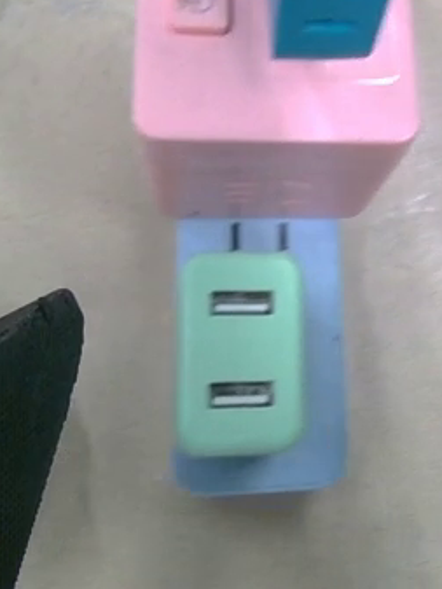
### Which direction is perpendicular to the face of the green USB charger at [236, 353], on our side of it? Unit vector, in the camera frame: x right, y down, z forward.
(-0.02, -0.19, -0.98)

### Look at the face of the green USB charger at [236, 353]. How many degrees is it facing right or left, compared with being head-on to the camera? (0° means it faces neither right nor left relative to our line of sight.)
0 degrees

